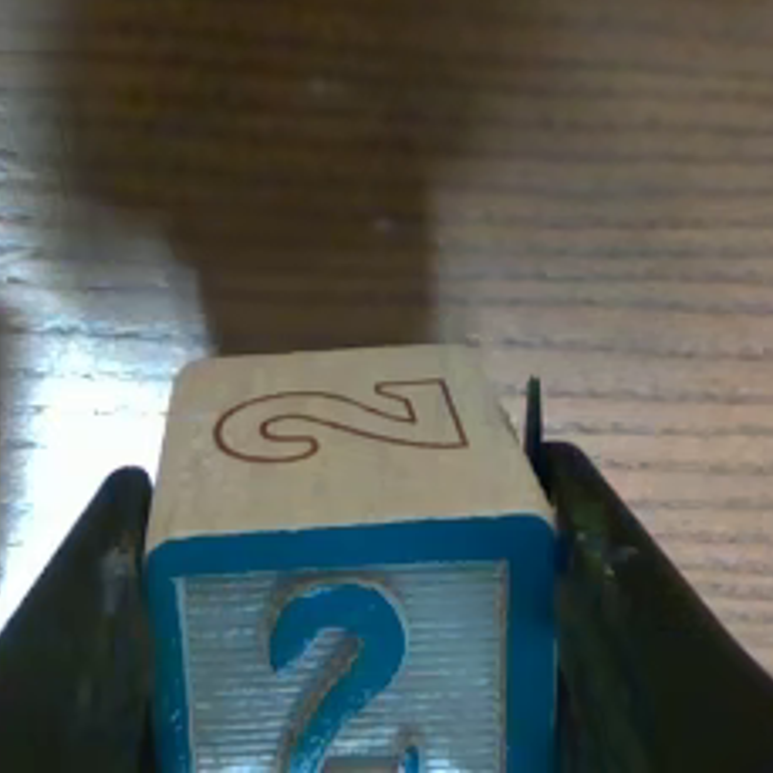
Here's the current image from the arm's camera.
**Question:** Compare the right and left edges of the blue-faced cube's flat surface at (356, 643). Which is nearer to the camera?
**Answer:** the left edge

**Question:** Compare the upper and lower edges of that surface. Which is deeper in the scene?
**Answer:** the lower edge

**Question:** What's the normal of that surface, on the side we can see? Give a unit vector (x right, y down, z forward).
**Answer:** [0.15, 0.44, -0.89]

